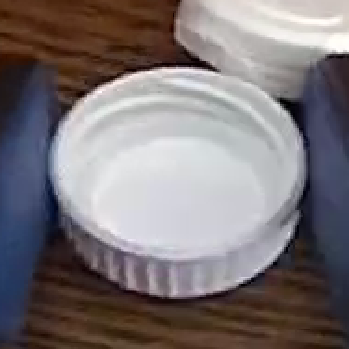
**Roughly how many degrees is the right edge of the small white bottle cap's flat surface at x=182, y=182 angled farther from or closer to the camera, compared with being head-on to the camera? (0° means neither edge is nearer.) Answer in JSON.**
{"direction": "farther", "degrees": 8}

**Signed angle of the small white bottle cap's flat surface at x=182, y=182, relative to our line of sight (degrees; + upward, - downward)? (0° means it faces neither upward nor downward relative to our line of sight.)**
-6

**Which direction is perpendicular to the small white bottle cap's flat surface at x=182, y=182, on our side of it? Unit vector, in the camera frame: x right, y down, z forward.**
x=0.13, y=0.10, z=-0.99

